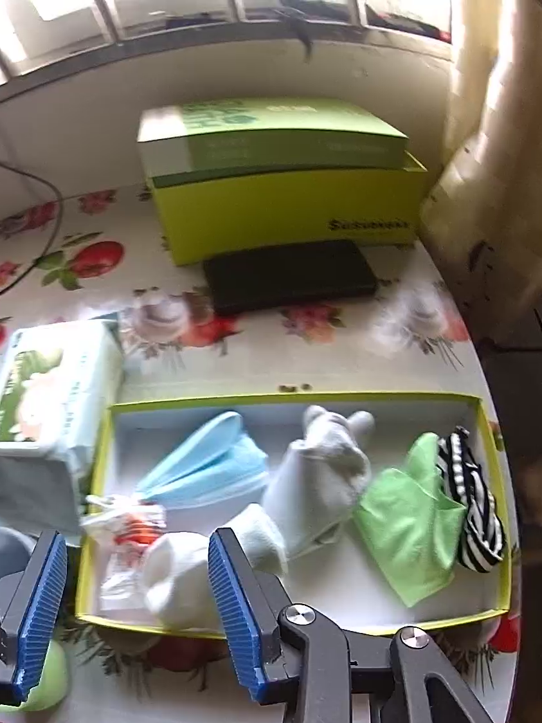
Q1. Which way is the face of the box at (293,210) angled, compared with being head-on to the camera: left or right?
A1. Right

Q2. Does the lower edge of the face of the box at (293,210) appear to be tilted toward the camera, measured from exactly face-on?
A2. No

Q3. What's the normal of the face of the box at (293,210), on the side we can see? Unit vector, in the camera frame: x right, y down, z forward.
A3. x=0.16, y=0.80, z=-0.57

